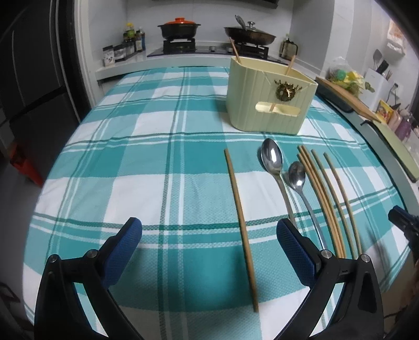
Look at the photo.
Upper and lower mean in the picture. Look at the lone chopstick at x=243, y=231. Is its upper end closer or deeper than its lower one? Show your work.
Ends: upper x=225, y=148; lower x=256, y=312
Axis, lower to upper (right, down, forward): x=-0.09, y=-0.75, z=0.65
Result: deeper
